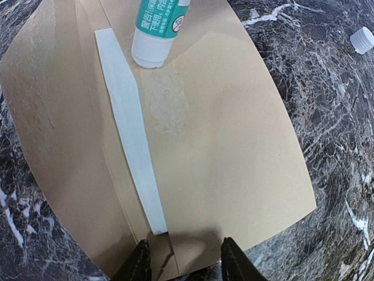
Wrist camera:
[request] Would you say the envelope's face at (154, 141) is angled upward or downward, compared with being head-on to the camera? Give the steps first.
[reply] Normal (right, down, forward): (0.12, -0.17, -0.98)
Result: up
